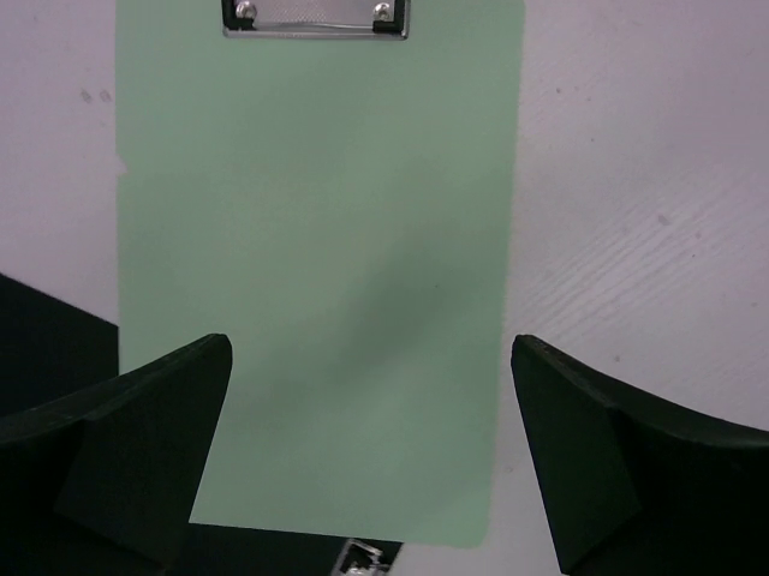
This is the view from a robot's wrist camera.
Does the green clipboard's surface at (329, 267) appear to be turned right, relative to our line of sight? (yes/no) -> no
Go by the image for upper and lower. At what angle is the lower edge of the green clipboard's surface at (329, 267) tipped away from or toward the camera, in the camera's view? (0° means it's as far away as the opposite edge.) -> away by 3°
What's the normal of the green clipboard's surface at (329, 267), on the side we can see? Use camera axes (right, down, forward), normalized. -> x=-0.08, y=0.09, z=-0.99
